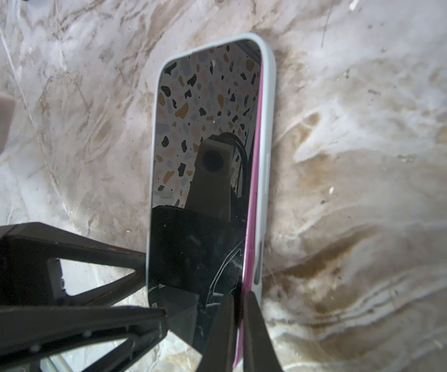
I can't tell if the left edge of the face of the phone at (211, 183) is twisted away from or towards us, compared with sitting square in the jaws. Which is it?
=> away
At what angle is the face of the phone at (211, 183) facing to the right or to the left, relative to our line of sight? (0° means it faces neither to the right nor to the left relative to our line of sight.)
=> left by 38 degrees
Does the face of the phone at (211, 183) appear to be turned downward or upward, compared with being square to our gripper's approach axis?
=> up
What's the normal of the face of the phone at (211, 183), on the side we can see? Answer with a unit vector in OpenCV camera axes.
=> x=-0.58, y=0.01, z=-0.82
